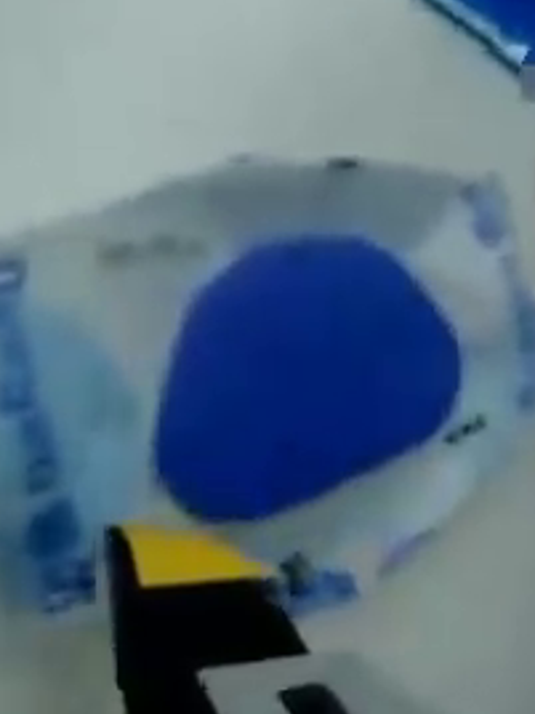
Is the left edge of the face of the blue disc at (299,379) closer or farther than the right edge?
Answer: closer
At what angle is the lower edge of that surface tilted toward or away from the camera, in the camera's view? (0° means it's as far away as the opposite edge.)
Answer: toward by 8 deg
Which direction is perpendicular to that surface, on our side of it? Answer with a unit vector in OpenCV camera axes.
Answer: x=0.46, y=-0.15, z=-0.88
